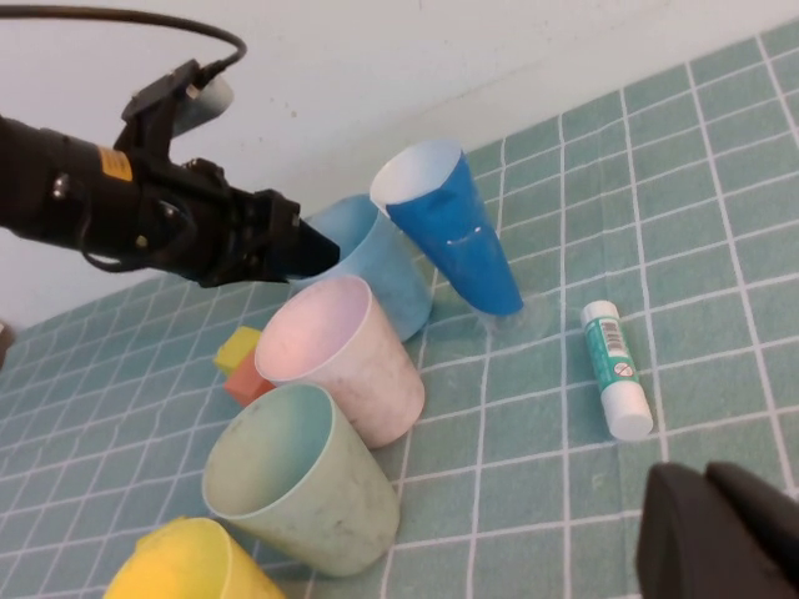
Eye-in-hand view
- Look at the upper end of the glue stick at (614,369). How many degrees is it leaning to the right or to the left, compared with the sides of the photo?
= 17° left
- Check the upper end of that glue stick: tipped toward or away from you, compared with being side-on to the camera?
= away
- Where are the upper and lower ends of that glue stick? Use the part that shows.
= (594,301) and (635,440)
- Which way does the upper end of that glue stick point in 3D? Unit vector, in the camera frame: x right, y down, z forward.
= (-0.01, -0.68, 0.74)
